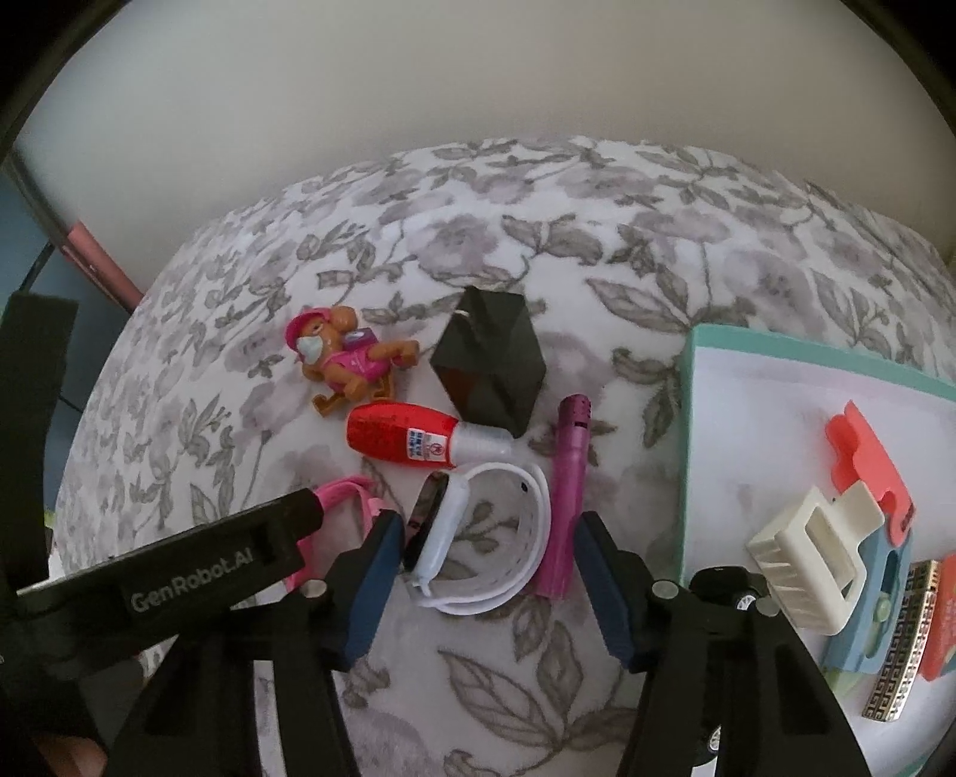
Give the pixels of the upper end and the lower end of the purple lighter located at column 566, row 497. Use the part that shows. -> column 575, row 393 and column 553, row 599
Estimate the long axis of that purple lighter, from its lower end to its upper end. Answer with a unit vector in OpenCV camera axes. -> x=0.17, y=-0.89, z=0.43
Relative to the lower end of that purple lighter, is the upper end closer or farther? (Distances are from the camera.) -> farther
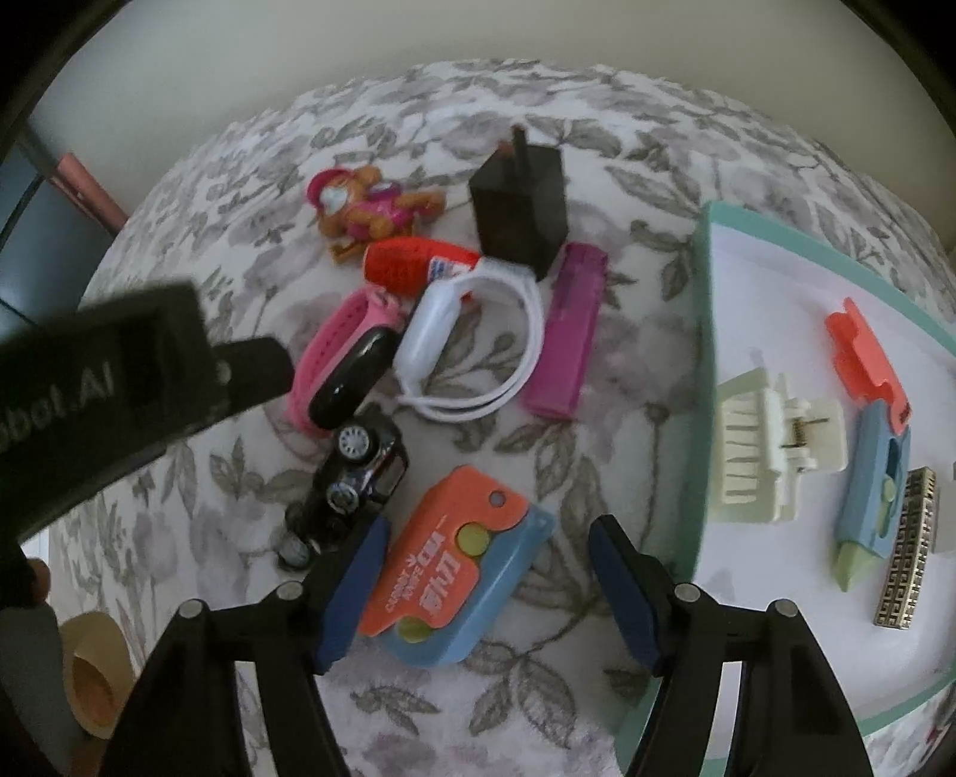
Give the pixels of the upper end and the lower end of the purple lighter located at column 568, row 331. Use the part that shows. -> column 586, row 243 and column 548, row 419
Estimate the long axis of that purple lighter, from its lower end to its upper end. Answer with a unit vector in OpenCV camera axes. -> x=0.28, y=-0.91, z=0.29
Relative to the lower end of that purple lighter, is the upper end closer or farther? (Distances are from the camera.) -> farther
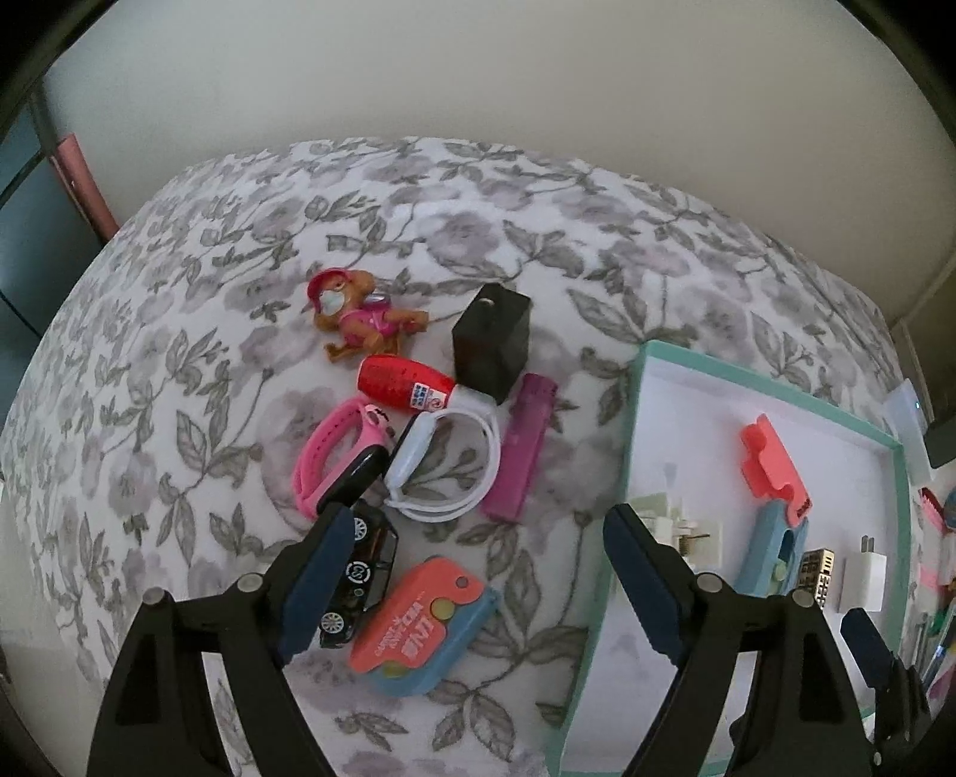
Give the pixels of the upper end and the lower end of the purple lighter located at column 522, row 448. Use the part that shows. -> column 541, row 375 and column 500, row 521
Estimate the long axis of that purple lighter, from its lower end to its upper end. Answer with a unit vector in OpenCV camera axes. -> x=0.29, y=-0.84, z=0.45
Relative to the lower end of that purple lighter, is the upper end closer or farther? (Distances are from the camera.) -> farther
